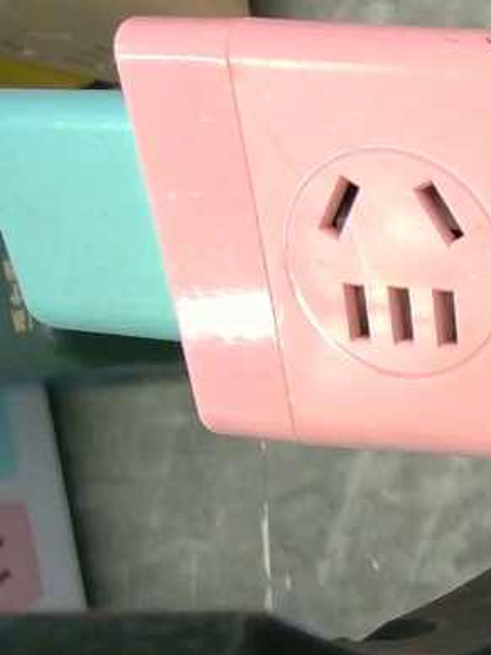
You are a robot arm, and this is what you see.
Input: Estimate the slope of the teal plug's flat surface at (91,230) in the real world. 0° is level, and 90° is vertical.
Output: 18 degrees
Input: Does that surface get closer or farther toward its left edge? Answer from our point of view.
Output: farther
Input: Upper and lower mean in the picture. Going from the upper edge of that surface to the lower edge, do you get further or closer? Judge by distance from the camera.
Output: further
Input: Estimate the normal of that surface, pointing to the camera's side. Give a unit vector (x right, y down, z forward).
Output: [-0.62, 0.27, -0.74]
